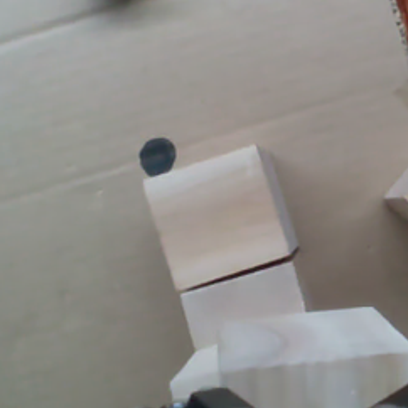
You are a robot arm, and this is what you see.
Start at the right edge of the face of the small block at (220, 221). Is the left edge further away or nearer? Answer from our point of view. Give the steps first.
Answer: Normal (right, down, forward): [-0.19, 0.02, -0.98]
Result: Further away.
